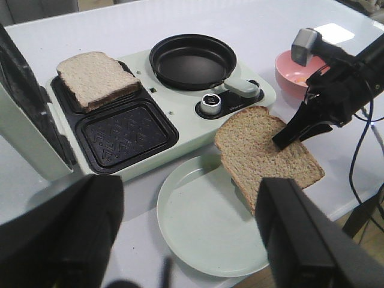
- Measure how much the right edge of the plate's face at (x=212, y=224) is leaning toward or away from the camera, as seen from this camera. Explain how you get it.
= Normal (right, down, forward): [0.05, -0.64, -0.77]
Result: away from the camera by 6 degrees
